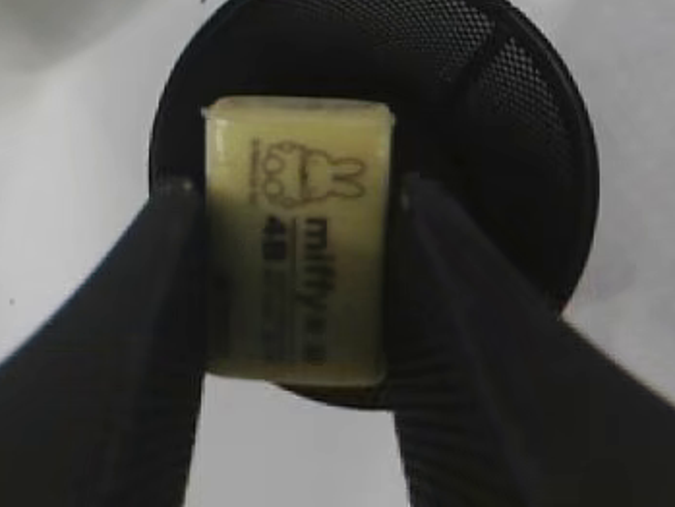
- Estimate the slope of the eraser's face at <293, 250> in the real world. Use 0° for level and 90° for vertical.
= 24 degrees
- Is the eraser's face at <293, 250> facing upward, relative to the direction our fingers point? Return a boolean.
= true
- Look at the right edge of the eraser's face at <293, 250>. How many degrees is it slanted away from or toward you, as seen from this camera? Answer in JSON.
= {"direction": "toward", "degrees": 6}
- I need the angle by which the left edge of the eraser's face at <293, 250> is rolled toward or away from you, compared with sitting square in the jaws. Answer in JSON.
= {"direction": "away", "degrees": 7}
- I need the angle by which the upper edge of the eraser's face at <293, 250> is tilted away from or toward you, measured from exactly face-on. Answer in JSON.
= {"direction": "toward", "degrees": 19}
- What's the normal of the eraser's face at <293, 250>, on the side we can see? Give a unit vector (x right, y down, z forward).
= (-0.05, 0.33, -0.94)
